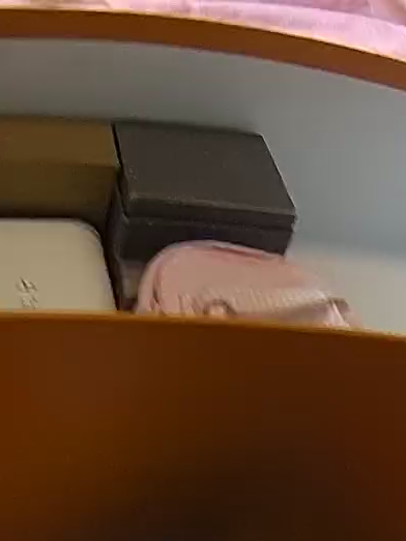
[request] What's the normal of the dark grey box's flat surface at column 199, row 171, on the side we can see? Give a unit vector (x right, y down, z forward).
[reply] (0.25, -0.75, -0.62)
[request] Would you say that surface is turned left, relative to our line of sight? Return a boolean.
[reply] false
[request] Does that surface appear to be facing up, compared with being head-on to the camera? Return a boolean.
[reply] true
